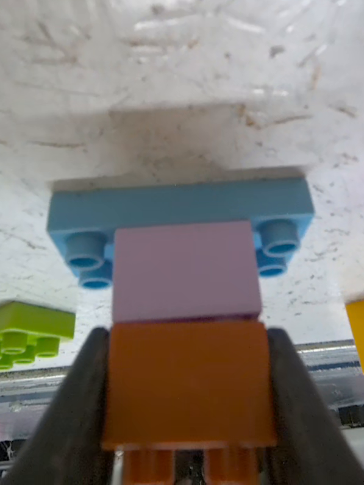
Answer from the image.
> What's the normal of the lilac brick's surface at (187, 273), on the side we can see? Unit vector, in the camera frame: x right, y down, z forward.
(-0.01, -0.46, -0.89)
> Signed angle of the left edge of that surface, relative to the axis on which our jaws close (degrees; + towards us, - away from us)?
0
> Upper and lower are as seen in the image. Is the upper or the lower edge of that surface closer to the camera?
Lower.
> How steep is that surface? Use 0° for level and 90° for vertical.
85°.
